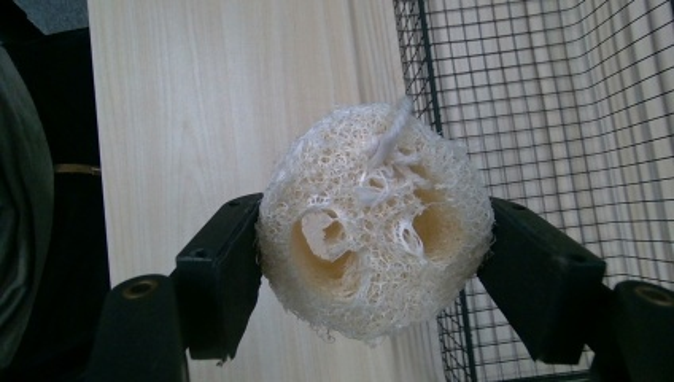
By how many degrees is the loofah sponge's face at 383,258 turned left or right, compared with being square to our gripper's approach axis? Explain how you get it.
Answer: Normal (right, down, forward): (0.03, 0.17, -0.98)
Fingers: (-0.01, -0.31, 0.95)
Result: 2° right
